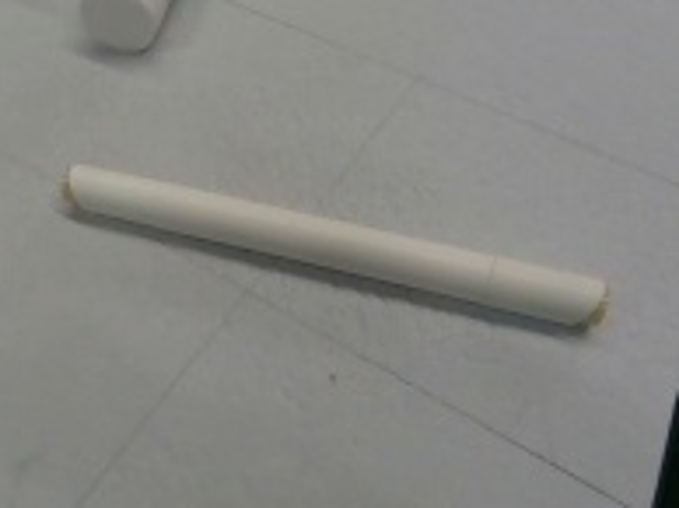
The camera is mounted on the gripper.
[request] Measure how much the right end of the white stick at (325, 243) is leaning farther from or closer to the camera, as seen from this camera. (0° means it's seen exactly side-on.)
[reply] 8 degrees closer.
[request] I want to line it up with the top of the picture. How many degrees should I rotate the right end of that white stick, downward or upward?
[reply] Turn it 13 degrees up.
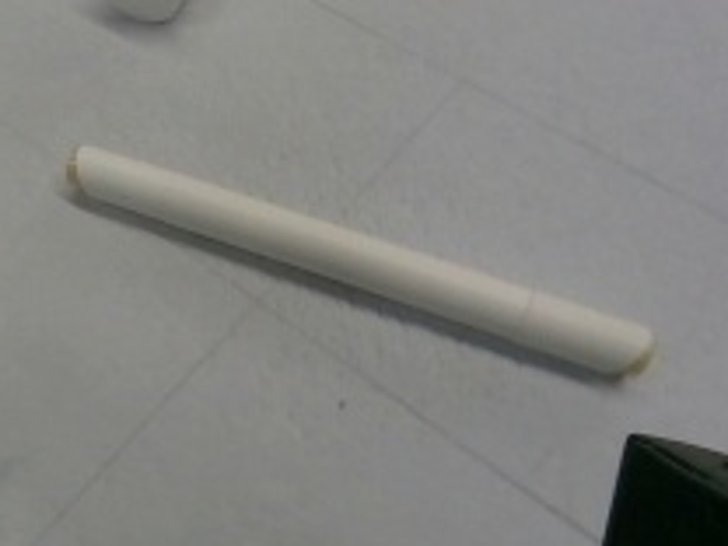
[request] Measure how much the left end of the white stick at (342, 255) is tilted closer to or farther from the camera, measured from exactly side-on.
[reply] 4 degrees farther.
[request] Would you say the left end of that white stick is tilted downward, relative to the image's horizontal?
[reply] No.
